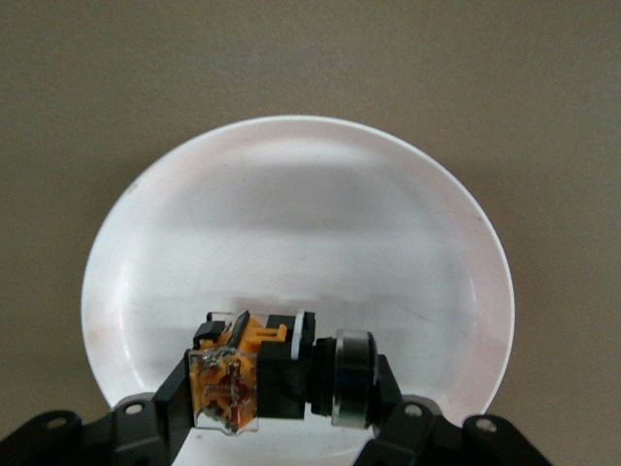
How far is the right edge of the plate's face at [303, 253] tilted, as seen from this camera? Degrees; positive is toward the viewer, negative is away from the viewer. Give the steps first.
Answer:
Normal (right, down, forward): [-0.01, 0.25, -0.97]
Result: 1
